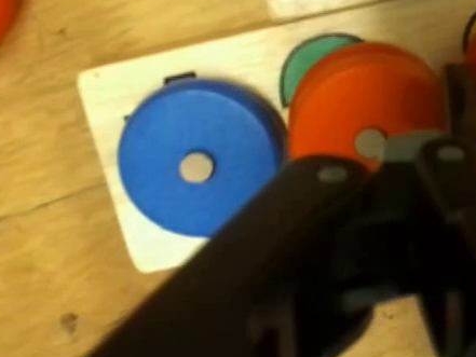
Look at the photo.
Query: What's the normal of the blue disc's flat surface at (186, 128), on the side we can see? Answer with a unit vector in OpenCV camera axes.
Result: (-0.18, 0.32, -0.93)
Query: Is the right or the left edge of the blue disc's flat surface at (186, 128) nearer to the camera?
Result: The right edge
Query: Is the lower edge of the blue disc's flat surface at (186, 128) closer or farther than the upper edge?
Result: Farther
